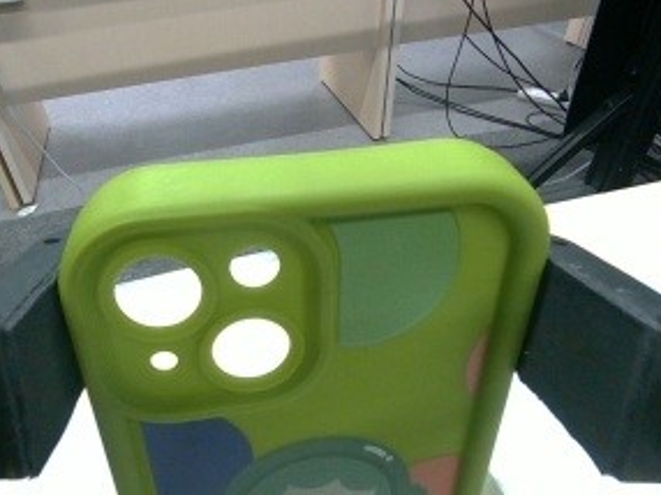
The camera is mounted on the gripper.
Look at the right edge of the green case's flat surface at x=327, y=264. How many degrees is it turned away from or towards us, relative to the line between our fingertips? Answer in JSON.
{"direction": "away", "degrees": 5}
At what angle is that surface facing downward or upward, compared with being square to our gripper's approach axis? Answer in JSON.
{"direction": "down", "degrees": 6}
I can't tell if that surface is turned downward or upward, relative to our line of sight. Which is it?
Down
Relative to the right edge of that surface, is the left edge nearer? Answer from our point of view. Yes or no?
Yes
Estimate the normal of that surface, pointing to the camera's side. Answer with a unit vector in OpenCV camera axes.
(0.21, 0.45, -0.87)
